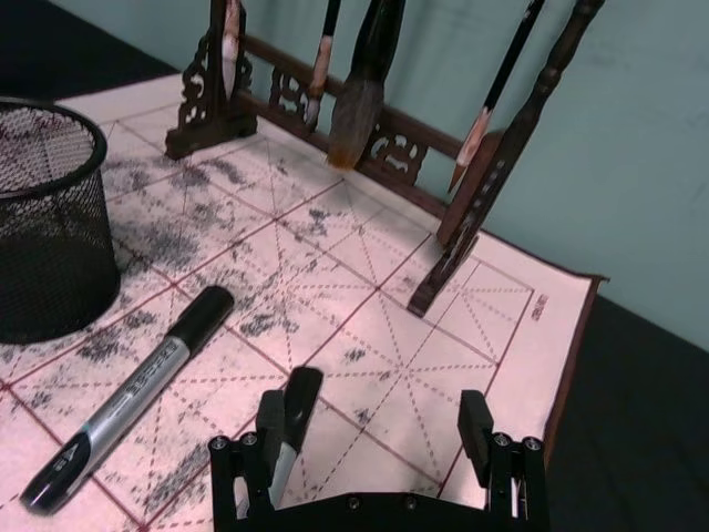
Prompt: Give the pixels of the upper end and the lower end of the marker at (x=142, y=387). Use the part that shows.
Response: (x=226, y=290) and (x=32, y=513)

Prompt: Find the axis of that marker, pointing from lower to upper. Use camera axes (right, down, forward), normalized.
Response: x=0.33, y=-0.59, z=0.74

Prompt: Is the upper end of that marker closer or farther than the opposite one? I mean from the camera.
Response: Farther

